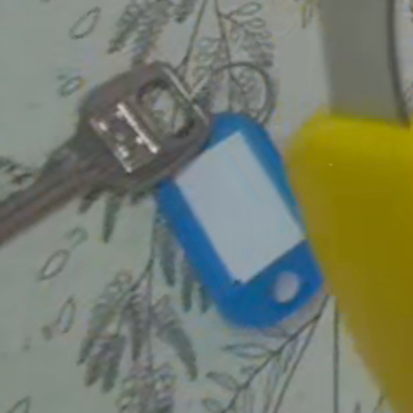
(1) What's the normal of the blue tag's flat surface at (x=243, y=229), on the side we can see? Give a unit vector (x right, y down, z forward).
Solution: (0.30, -0.31, -0.90)
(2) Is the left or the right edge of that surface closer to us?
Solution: The left edge
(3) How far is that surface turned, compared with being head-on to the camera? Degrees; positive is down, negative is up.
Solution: -18
